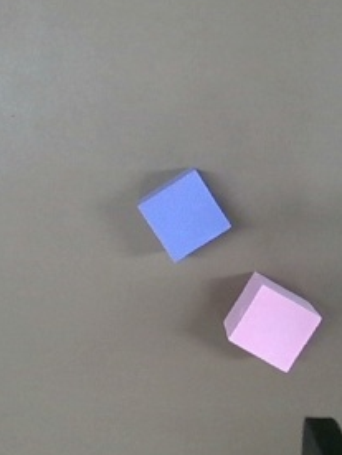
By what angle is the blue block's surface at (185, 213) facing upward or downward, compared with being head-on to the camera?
6 degrees downward.

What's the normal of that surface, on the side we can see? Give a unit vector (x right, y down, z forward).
x=0.04, y=0.12, z=-0.99

